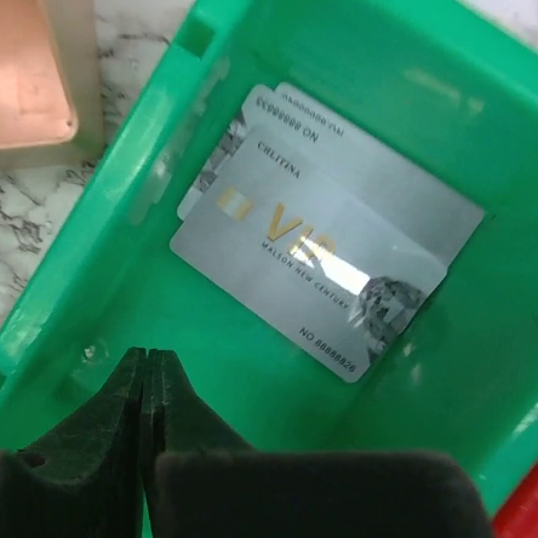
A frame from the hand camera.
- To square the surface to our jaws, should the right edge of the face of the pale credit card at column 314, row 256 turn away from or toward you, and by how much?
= Turn it 5 degrees away from me.
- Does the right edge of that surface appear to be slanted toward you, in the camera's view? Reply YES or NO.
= NO
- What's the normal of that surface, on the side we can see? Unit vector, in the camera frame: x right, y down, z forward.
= x=0.10, y=0.12, z=-0.99
